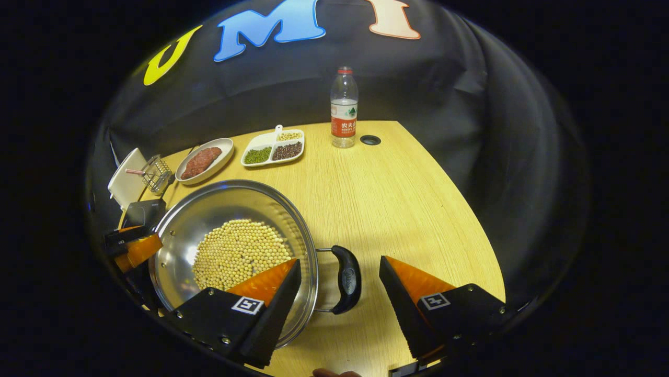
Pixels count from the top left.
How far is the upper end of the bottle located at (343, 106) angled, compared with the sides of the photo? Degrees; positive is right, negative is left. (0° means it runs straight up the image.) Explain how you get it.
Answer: Ends: upper (343, 66); lower (343, 147)
Result: 0
